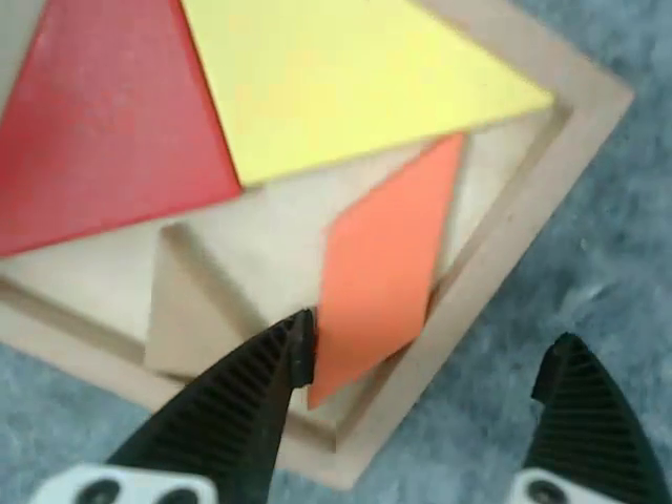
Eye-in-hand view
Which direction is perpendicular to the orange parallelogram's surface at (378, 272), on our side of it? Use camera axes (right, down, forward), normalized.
(0.00, 0.31, -0.95)
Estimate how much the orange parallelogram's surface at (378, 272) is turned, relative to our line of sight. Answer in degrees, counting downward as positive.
21
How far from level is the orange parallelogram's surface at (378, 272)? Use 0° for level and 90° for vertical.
2°
